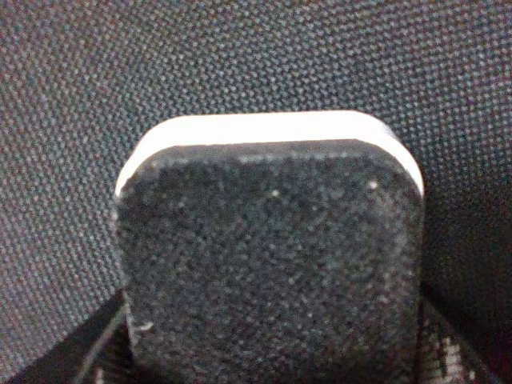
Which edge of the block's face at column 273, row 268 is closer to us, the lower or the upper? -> Upper.
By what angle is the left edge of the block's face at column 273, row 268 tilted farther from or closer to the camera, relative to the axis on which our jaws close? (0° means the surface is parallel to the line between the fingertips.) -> 1° farther.
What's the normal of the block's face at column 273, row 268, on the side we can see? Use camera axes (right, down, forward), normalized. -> (-0.01, 0.34, -0.94)
